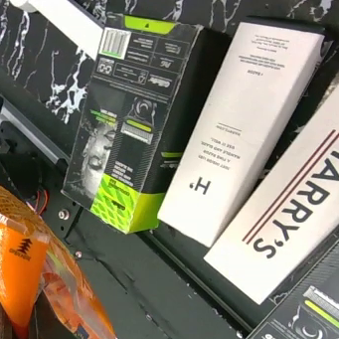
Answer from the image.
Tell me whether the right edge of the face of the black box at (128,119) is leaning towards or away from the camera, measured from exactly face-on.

Towards the camera.

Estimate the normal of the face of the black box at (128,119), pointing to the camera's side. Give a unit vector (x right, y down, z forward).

(-0.55, 0.03, -0.84)

